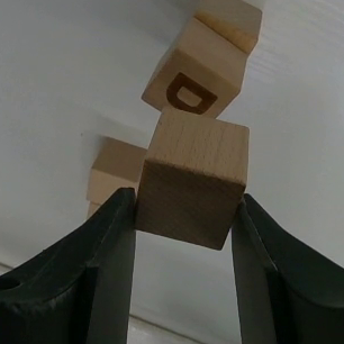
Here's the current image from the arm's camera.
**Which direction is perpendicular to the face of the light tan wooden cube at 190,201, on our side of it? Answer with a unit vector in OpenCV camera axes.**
x=-0.16, y=0.60, z=-0.78

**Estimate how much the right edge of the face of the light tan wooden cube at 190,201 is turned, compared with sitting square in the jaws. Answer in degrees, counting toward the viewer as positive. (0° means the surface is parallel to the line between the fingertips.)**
8

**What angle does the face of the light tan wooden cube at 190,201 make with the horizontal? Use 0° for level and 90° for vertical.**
7 degrees

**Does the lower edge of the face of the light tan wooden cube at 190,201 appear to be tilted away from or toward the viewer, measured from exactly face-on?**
Away from the viewer

